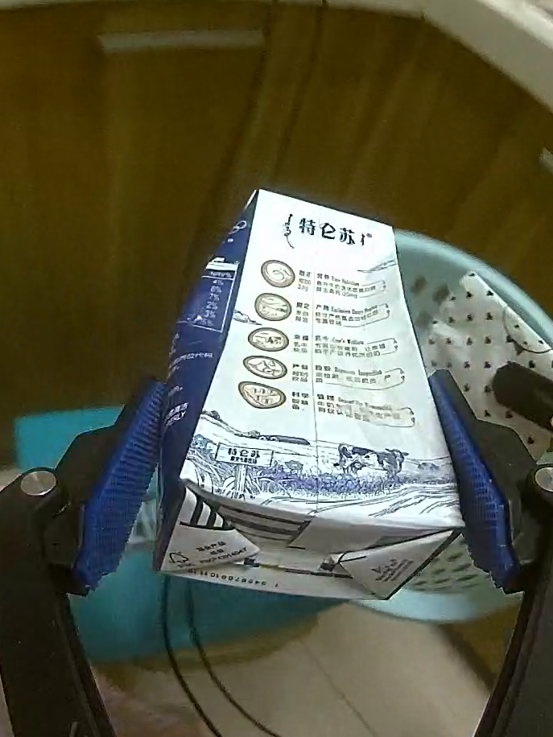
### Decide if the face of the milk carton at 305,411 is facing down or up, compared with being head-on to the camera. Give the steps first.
Normal (right, down, forward): (0.15, -0.71, -0.68)
Result: Up

